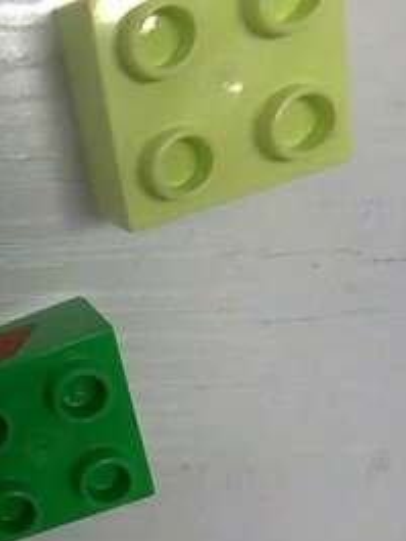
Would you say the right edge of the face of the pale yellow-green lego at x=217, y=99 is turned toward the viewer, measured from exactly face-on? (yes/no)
no
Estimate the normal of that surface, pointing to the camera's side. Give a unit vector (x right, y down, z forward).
(0.34, 0.24, -0.91)
